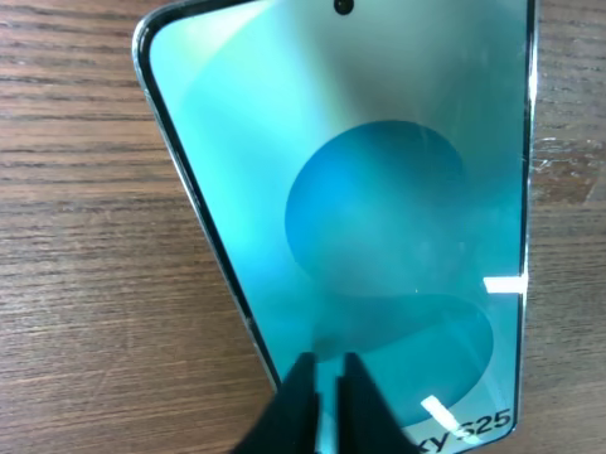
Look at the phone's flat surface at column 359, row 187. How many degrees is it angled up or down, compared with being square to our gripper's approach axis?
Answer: Down by 2°
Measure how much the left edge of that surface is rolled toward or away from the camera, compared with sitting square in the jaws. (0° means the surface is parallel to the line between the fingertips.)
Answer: Toward by 13°
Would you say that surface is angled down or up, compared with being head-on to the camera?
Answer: Down
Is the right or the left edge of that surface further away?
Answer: Right
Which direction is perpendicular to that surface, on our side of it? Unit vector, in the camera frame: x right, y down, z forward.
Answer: x=0.15, y=0.47, z=-0.87
